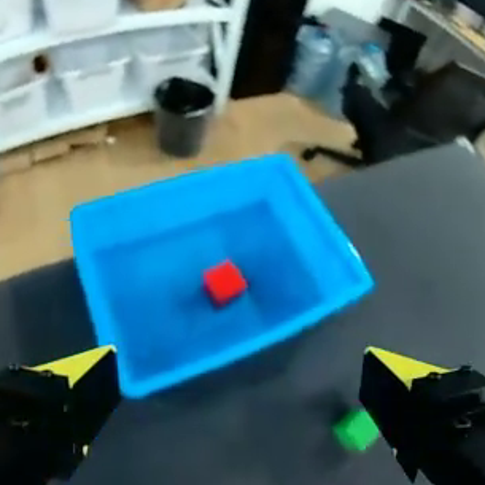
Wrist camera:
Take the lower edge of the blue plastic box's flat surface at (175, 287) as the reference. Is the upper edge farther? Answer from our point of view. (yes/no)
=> Yes
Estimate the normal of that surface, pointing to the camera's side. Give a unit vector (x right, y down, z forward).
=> (0.20, -0.49, -0.85)
